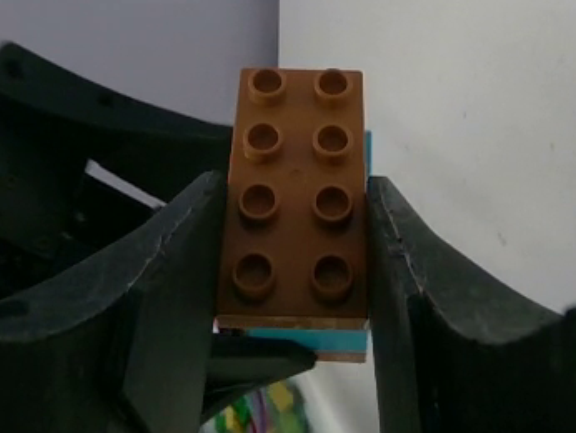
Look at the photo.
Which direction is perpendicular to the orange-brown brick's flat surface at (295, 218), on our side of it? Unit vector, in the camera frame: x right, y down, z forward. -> (-0.07, -0.41, -0.91)
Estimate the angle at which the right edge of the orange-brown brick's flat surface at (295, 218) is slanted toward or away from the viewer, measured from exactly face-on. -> 4 degrees toward.
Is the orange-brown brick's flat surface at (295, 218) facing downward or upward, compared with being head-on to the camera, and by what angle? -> 24 degrees up.
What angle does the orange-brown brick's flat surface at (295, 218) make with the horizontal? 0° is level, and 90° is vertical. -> 75 degrees.
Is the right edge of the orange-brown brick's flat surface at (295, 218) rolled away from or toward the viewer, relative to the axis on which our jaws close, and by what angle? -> 1 degree toward.
